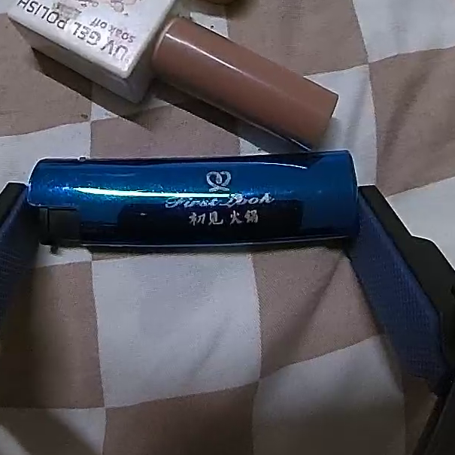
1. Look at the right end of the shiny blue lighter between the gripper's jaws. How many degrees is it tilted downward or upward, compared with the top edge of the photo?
2° up
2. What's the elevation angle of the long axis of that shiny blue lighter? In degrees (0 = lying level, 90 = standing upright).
1°
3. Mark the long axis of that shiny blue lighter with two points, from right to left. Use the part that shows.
(357,193) and (27,204)
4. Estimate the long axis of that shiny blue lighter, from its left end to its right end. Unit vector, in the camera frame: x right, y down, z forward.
x=1.00, y=-0.05, z=0.05
